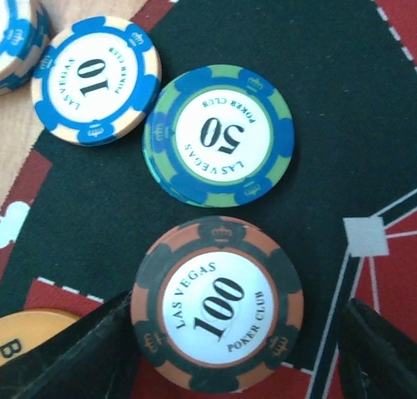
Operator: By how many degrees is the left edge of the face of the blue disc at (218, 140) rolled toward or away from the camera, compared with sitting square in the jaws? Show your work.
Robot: Normal (right, down, forward): x=-0.02, y=-0.03, z=-1.00
Line between the fingertips: x=0.99, y=-0.01, z=-0.11
Result: 5° toward
